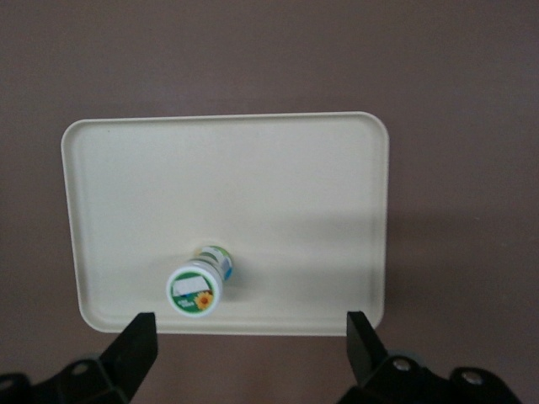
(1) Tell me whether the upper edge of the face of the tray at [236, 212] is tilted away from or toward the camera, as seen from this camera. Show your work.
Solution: Normal (right, down, forward): x=-0.06, y=0.14, z=-0.99
Result: Toward
